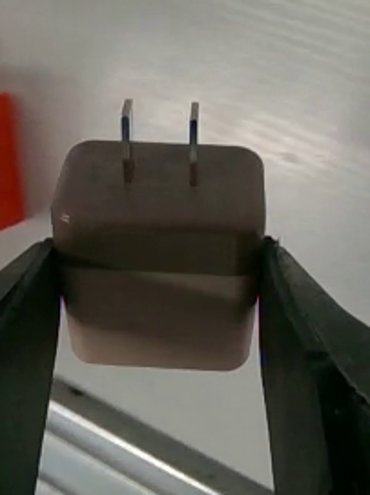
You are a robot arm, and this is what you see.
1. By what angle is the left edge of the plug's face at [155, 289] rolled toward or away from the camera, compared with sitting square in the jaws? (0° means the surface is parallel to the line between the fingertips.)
2 degrees away from the camera
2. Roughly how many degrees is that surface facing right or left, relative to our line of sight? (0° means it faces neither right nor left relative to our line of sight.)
6 degrees left
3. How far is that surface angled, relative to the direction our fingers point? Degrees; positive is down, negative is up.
-14
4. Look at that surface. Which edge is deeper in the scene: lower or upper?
the lower edge
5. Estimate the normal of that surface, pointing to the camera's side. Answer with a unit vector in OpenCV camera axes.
x=-0.04, y=0.67, z=-0.74
